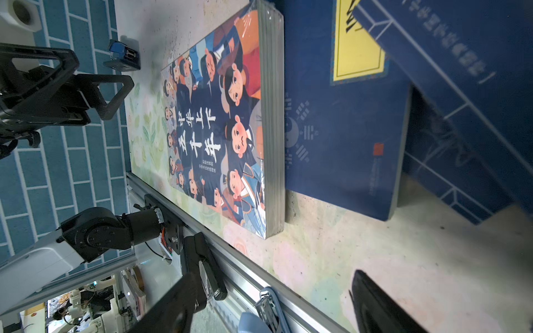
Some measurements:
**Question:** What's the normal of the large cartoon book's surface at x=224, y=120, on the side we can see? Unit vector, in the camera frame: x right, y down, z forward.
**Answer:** (-0.72, 0.15, -0.68)

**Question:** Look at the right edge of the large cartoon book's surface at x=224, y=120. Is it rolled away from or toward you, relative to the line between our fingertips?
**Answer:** Toward

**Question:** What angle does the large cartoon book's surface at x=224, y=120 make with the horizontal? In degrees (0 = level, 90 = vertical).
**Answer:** 5°

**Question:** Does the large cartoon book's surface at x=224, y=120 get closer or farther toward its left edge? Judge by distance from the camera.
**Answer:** Farther

